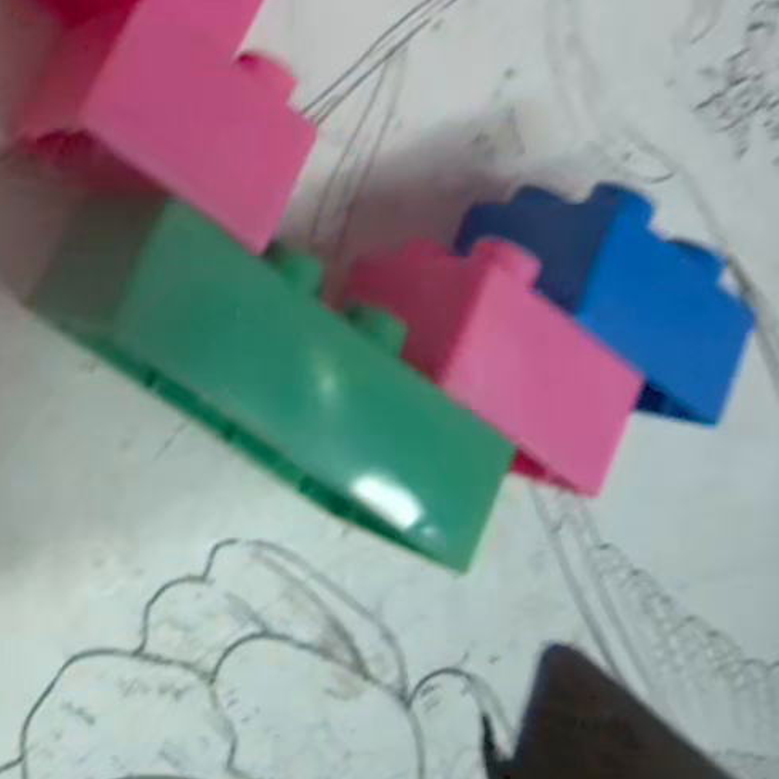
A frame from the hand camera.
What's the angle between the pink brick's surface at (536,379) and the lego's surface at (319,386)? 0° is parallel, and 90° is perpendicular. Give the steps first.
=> Normal (right, down, forward): (0.59, 0.14, -0.79)
Other normal: (0.59, 0.12, -0.80)
Result: 2°.
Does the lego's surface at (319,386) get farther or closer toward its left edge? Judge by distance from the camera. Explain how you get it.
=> Normal (right, down, forward): (0.59, 0.12, -0.80)
Result: Closer.
